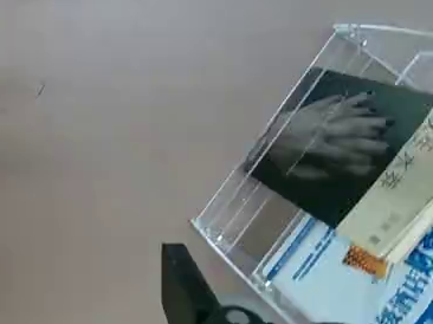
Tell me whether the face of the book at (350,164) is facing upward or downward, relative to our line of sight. up
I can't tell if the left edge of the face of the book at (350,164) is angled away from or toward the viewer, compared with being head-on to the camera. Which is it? away
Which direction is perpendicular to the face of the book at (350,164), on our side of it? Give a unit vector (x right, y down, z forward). x=-0.64, y=-0.47, z=-0.61
